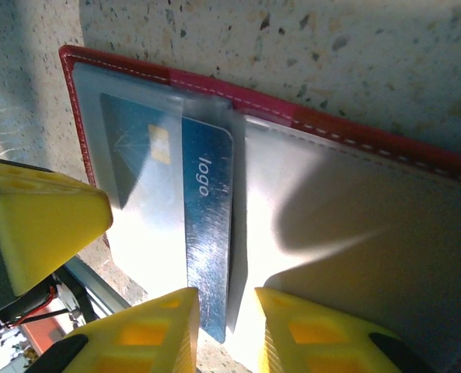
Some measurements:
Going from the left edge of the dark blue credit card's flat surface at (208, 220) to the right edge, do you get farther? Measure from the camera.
no

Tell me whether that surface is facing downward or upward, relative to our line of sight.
downward

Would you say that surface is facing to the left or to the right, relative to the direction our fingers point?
to the left

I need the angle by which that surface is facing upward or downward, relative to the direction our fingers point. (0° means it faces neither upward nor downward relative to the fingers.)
3° downward

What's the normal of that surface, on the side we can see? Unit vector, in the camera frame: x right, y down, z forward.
[-0.61, 0.38, -0.69]

